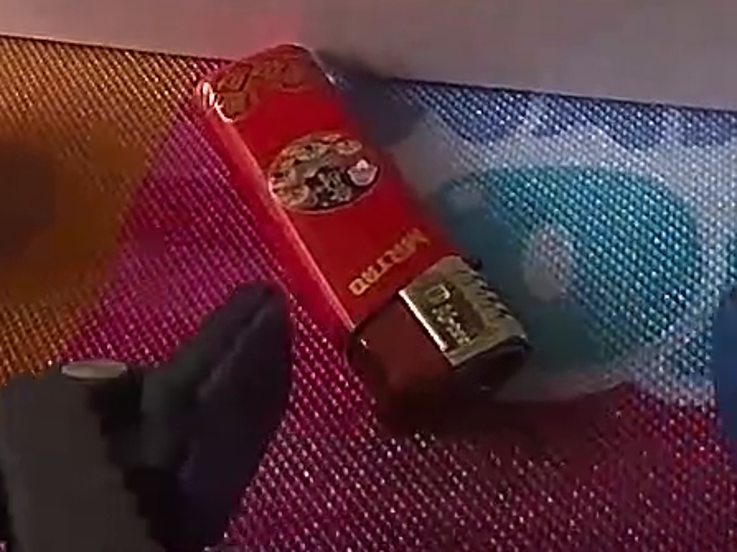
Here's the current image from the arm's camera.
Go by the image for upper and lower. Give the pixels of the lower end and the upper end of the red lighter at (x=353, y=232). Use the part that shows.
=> (x=475, y=402) and (x=234, y=58)
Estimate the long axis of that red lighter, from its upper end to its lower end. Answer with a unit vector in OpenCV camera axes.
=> x=0.44, y=0.64, z=-0.63
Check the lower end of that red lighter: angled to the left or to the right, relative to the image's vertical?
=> Right
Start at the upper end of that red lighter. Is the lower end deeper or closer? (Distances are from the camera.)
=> Closer
